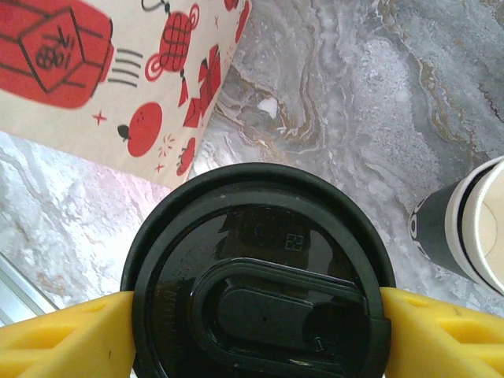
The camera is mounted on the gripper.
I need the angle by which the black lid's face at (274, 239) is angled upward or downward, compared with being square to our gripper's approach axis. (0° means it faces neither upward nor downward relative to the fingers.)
31 degrees upward
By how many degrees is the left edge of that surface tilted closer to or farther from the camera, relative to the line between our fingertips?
3 degrees farther from the camera
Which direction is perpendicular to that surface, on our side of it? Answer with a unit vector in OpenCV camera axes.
[-0.07, -0.11, -0.99]
